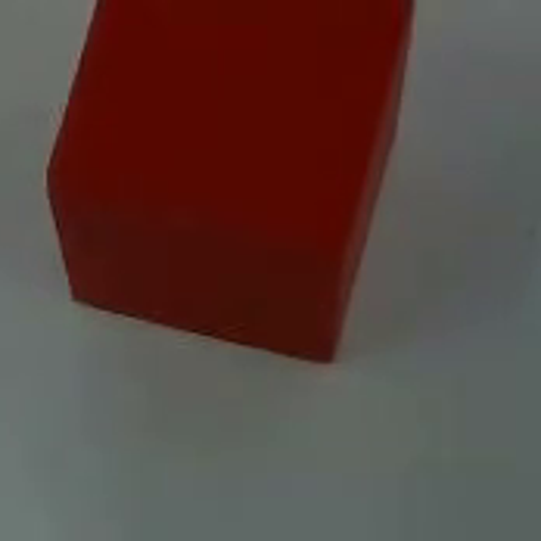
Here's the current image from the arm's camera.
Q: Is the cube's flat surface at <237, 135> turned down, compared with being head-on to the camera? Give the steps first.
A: Normal (right, down, forward): x=-0.03, y=-0.39, z=-0.92
Result: nope
